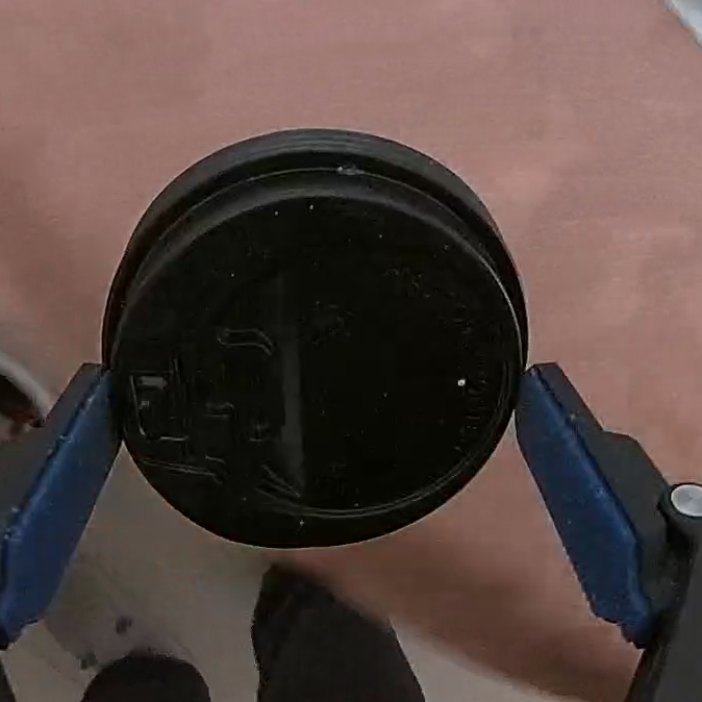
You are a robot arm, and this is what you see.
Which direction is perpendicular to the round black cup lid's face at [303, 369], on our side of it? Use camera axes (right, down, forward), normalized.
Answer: (0.08, 0.37, -0.92)
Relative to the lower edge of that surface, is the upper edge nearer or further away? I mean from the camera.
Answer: nearer
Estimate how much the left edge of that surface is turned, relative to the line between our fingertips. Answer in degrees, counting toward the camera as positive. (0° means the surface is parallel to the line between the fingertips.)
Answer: 1
